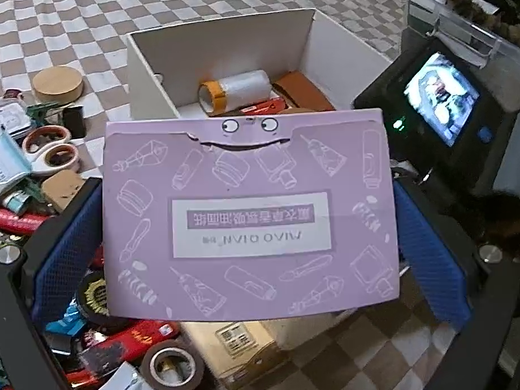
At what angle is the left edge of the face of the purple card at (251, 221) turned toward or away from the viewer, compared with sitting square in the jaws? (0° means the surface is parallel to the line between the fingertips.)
0 deg
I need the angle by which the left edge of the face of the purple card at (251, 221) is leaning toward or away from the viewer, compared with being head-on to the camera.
2 deg toward
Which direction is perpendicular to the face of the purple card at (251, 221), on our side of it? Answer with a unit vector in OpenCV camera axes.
(0.05, -0.08, -1.00)
